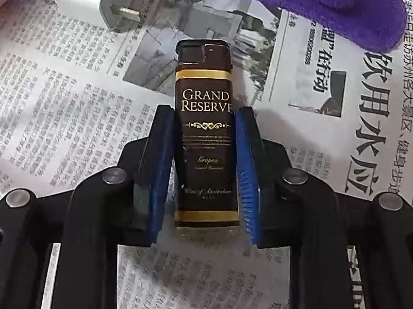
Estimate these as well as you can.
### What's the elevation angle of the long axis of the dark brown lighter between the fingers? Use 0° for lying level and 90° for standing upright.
1 degree.

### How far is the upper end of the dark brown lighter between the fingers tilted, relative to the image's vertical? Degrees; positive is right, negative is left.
0

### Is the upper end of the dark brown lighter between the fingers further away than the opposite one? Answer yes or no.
Yes.

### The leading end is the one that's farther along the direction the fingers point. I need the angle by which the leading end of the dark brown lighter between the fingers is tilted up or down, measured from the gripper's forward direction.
46 degrees up.

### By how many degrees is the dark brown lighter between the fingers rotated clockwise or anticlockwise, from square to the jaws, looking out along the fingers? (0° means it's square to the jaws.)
0 degrees.

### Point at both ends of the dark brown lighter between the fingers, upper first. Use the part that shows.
column 206, row 39 and column 206, row 226

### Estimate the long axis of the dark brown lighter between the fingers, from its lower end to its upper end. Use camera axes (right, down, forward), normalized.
(0.00, -0.99, 0.14)

